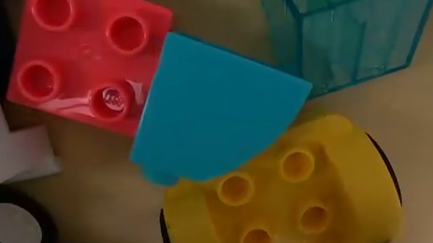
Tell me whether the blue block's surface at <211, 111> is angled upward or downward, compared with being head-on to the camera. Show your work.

Normal (right, down, forward): (0.04, 0.29, -0.96)
Result: down

